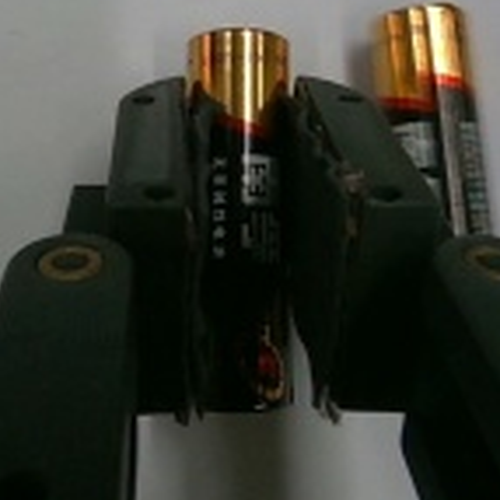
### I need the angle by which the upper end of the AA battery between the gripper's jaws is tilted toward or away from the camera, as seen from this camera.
0°

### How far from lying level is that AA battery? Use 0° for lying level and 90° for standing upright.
7°

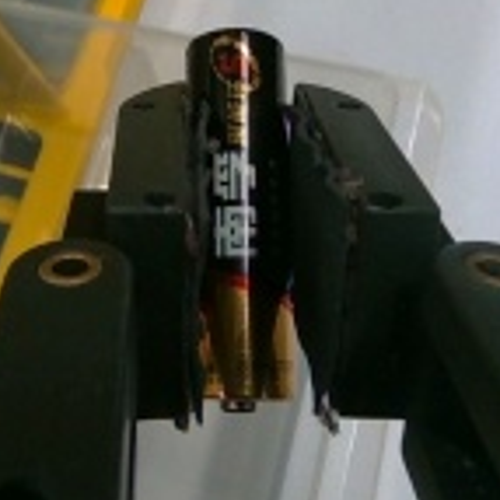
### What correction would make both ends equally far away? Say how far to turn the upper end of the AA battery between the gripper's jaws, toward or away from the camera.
turn it toward the camera by 16°

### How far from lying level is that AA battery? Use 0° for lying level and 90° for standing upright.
2°

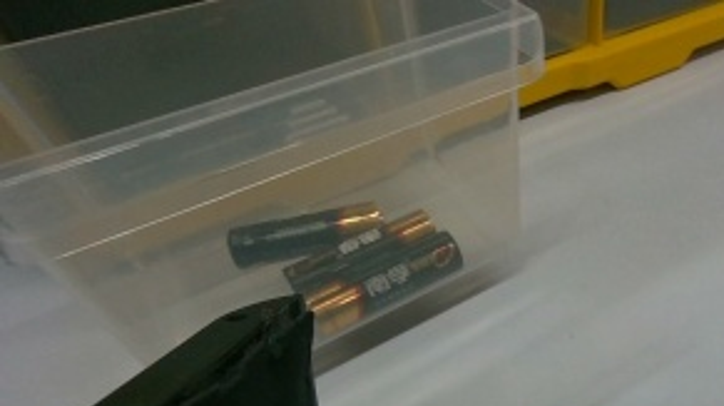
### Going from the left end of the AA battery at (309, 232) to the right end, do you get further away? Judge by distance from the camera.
yes

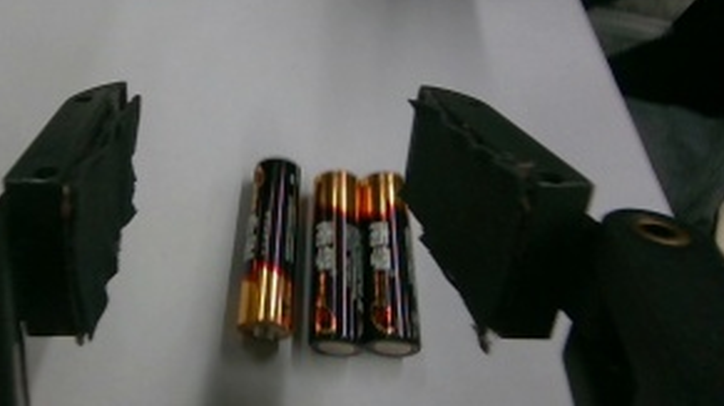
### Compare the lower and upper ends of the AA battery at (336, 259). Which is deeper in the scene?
upper

